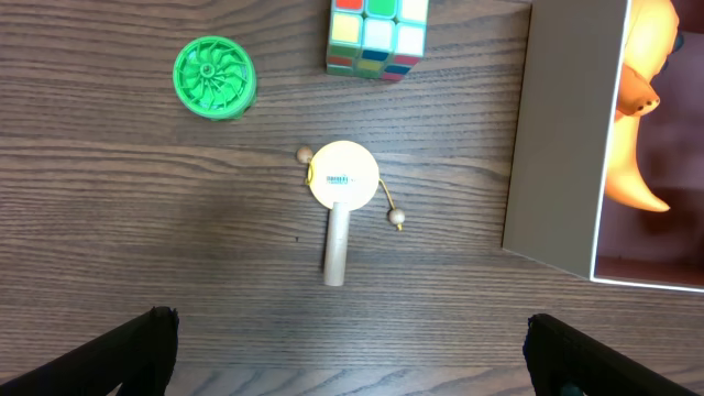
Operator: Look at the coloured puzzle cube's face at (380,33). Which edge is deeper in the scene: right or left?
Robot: right
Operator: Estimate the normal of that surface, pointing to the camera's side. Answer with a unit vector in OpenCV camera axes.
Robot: [0.11, 0.07, -0.99]
